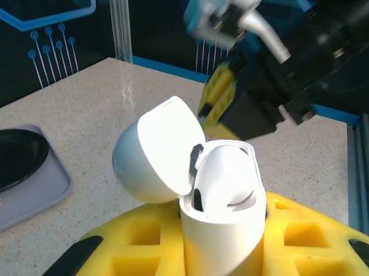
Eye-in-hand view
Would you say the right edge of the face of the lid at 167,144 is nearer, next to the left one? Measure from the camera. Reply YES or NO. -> NO
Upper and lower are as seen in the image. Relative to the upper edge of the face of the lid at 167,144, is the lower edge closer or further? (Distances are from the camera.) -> Closer.
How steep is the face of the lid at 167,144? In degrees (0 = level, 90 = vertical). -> 52 degrees.
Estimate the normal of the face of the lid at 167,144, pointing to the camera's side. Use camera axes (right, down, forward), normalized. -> (0.80, -0.45, -0.40)
